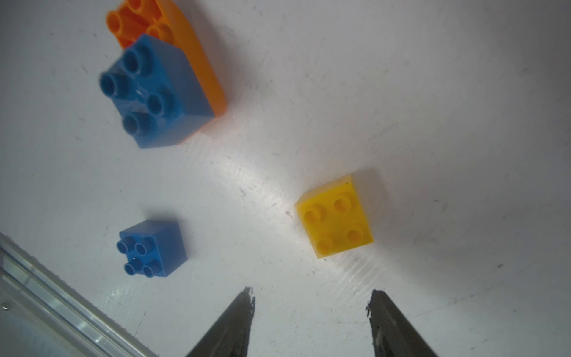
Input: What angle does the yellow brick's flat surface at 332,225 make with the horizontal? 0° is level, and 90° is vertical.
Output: 9 degrees
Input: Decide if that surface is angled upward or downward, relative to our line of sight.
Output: down
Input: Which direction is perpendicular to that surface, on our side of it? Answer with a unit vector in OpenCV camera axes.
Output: (-0.13, 0.19, -0.97)
